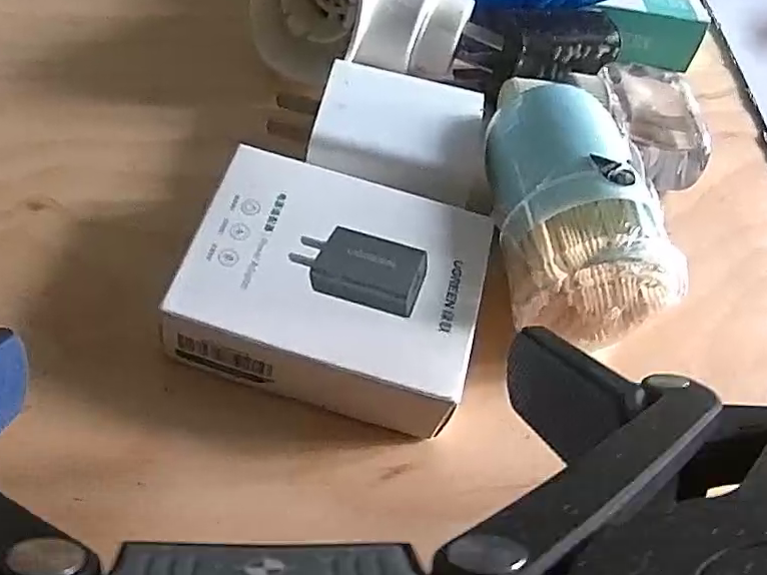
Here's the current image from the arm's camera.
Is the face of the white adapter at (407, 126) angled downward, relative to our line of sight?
no
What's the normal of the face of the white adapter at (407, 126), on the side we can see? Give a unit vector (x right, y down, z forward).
(0.15, -0.47, -0.87)
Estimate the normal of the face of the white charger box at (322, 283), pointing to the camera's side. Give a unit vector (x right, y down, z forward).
(0.16, -0.51, -0.84)
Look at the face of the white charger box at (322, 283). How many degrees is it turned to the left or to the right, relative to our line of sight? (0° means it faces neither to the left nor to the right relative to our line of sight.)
6° right
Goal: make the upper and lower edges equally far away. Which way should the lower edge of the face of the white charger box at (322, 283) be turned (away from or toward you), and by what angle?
turn it 31° away from me
